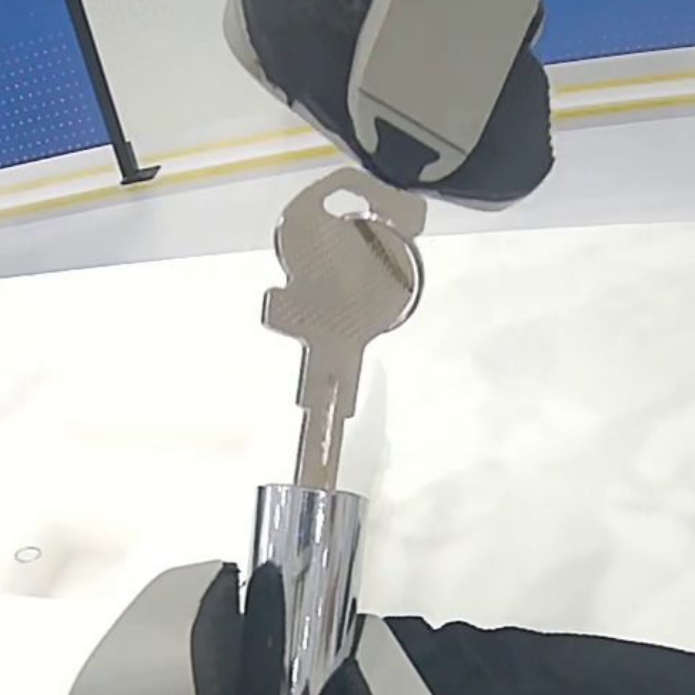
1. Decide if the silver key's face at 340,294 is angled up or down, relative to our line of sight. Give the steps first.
Normal (right, down, forward): (0.25, -0.21, -0.95)
Result: up
